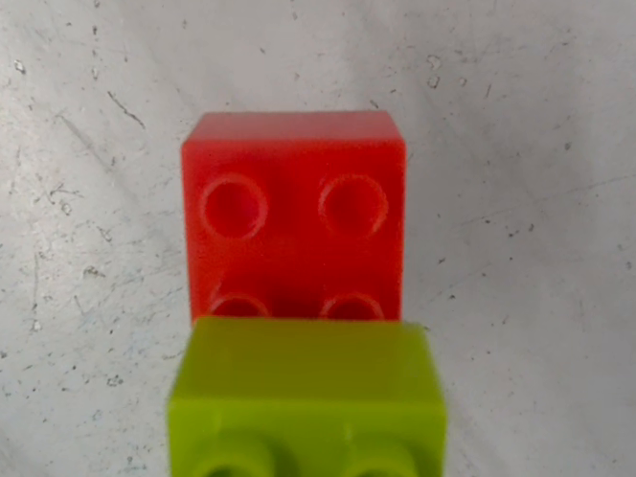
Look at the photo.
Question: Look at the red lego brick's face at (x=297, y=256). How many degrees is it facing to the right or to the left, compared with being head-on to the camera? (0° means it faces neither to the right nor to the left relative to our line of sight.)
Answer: Right by 1 deg.

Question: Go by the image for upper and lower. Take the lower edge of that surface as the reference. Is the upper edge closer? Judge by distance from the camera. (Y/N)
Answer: Y

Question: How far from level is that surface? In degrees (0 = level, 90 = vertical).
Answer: 4 deg.

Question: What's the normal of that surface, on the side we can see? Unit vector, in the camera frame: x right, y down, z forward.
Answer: [0.05, 0.31, -0.95]

